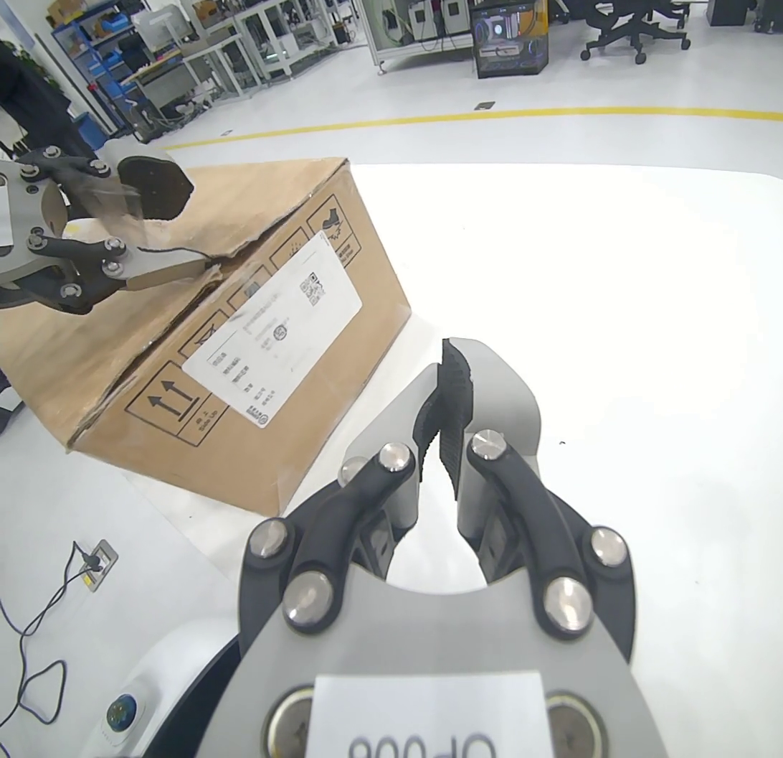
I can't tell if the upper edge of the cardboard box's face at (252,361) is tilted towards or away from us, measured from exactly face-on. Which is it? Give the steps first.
Normal (right, down, forward): (0.79, 0.26, -0.56)
Result: towards

